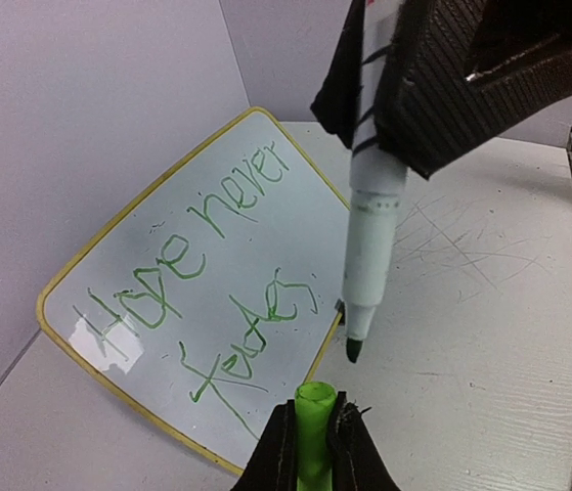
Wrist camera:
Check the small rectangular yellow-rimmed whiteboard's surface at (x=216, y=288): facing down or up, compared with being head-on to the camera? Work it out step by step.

Normal (right, down, forward): x=0.59, y=-0.28, z=-0.76
Result: Up.

